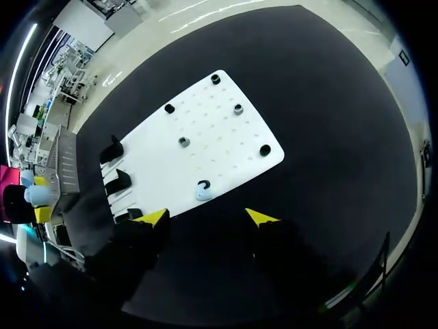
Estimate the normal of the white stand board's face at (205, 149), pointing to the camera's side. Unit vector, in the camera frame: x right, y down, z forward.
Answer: (-0.22, -0.11, -0.97)
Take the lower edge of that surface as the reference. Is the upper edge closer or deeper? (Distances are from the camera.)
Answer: deeper
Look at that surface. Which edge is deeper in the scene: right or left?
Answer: the left edge
